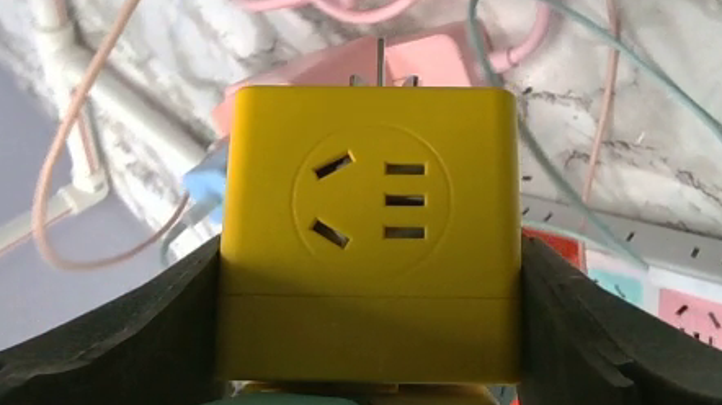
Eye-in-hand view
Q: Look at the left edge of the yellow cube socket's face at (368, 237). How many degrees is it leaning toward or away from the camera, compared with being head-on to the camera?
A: 4 degrees away from the camera
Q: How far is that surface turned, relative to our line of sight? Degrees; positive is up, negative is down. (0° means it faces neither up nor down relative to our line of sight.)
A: 10
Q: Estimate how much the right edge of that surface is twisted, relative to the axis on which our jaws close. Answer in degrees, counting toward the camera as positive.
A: 0
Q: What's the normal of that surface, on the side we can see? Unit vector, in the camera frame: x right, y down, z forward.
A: (-0.08, -0.22, -0.97)
